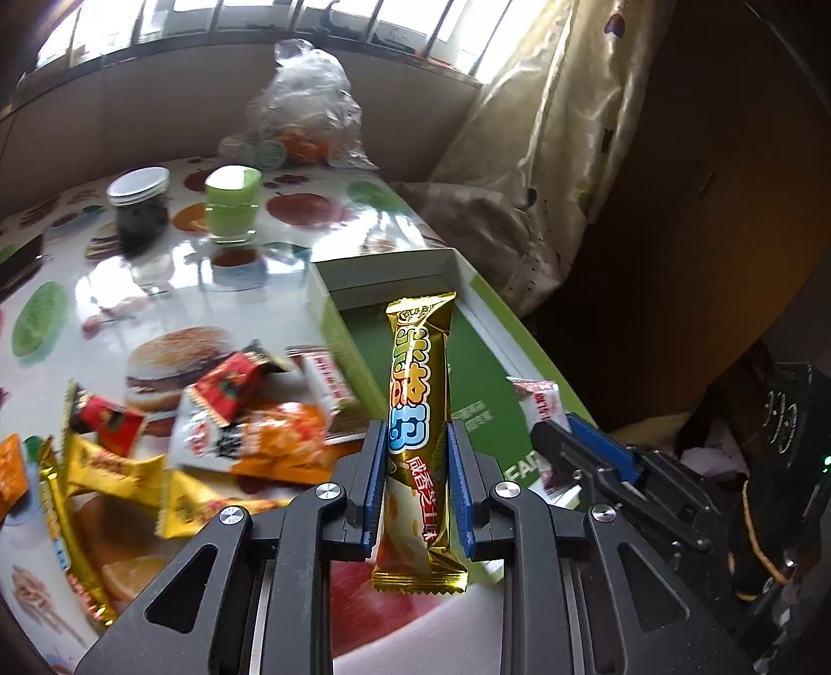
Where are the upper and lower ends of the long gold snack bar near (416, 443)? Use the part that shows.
(421, 292) and (410, 592)
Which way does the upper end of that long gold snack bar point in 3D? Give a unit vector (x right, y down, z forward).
x=0.03, y=-0.82, z=0.56
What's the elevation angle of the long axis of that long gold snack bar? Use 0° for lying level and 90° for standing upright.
7°
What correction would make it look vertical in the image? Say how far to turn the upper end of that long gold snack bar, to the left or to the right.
turn it 2° left
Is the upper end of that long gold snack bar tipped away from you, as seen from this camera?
yes
